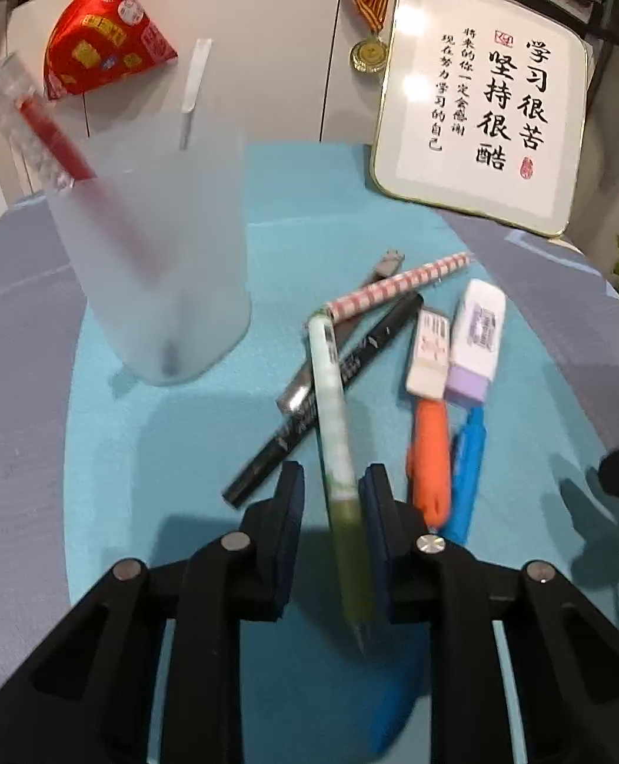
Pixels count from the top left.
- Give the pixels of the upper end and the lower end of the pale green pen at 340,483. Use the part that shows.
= 319,312 and 364,651
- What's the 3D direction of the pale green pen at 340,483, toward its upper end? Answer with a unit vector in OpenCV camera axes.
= [-0.09, -0.87, 0.48]
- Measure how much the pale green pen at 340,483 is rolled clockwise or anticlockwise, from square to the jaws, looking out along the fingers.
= 10° anticlockwise
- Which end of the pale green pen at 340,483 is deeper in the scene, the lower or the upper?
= upper
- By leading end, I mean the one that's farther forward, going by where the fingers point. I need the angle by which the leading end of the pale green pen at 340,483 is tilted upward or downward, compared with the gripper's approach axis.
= 47° up
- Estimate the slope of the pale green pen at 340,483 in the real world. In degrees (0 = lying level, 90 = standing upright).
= 6°
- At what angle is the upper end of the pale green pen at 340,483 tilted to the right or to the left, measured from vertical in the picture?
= 8° left
